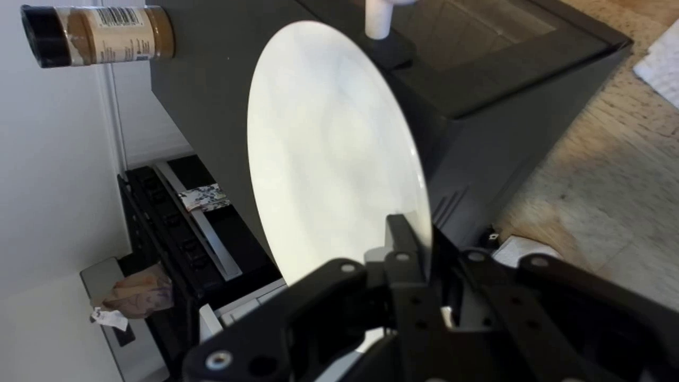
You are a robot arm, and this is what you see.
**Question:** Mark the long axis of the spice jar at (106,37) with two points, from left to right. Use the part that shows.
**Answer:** (28,42) and (174,33)

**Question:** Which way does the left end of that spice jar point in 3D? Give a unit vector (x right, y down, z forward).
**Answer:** [-0.78, 0.29, -0.56]

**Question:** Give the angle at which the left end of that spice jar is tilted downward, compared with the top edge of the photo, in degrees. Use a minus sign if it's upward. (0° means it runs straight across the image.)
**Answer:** 3

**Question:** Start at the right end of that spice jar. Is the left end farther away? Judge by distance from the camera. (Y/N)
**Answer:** N

